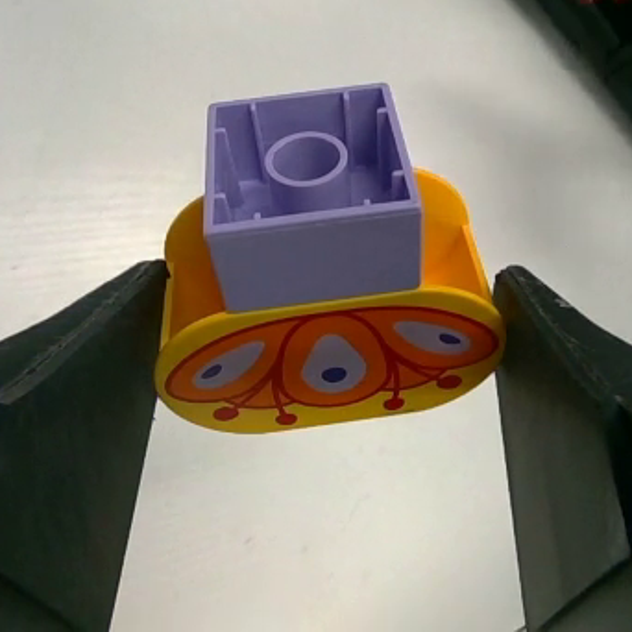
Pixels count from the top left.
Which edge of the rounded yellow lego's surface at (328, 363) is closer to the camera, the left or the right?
the left edge

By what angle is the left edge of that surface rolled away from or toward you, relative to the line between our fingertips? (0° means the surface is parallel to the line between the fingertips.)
toward me by 7 degrees

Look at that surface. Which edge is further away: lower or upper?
the lower edge

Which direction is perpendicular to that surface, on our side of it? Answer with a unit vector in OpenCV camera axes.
(0.09, 0.79, -0.60)

